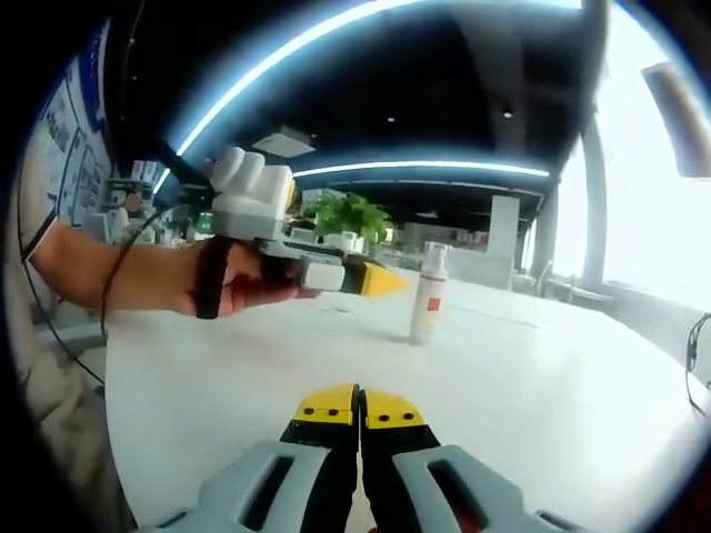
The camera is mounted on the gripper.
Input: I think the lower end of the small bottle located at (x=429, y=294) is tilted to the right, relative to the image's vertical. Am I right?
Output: no
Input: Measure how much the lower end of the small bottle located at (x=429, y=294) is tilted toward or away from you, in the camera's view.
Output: away by 6°
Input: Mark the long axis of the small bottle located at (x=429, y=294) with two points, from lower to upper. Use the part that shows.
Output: (x=418, y=344) and (x=439, y=243)
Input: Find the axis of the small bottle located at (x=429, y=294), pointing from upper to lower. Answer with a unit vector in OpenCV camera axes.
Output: [-0.17, 0.98, 0.05]
